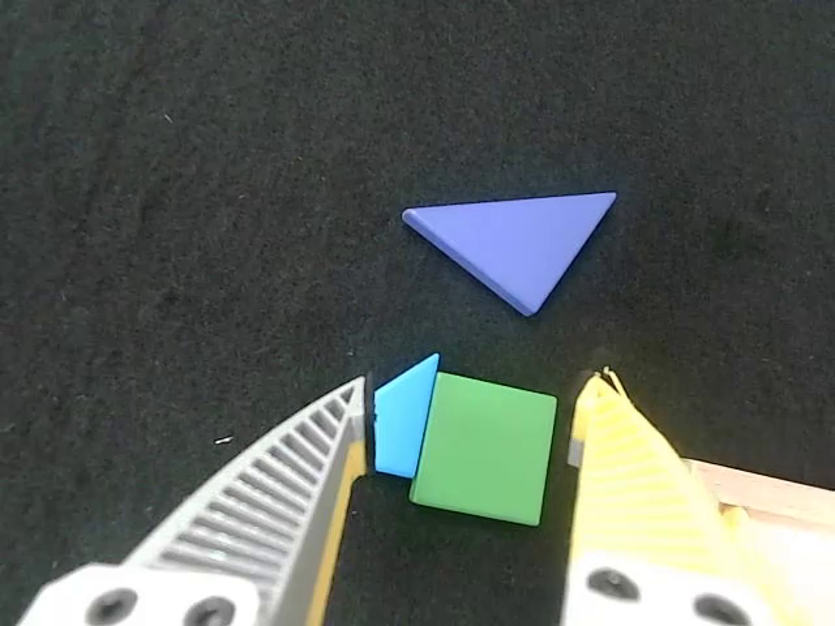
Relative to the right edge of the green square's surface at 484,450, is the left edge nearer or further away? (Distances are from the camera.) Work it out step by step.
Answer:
Normal (right, down, forward): x=0.17, y=-0.15, z=-0.97
Result: nearer
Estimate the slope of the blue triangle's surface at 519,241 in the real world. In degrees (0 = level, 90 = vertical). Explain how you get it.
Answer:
Normal (right, down, forward): x=0.15, y=-0.17, z=-0.97
Up: x=0.17, y=-0.16, z=-0.97
Result: 1 degree
